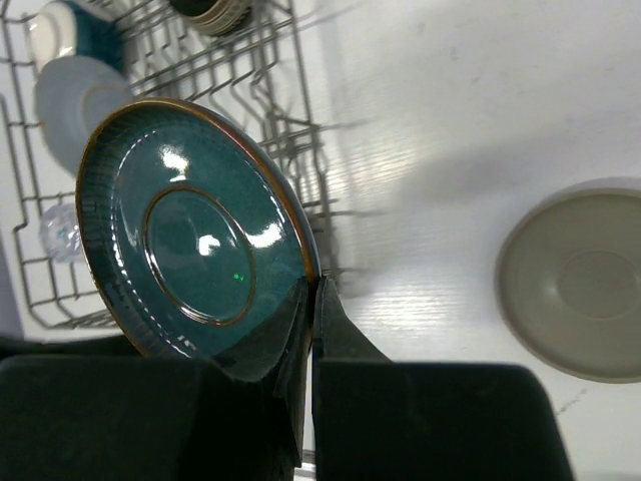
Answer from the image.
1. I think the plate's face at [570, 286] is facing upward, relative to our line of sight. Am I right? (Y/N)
N
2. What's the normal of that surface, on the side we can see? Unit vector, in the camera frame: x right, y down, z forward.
(-0.50, 0.14, -0.85)
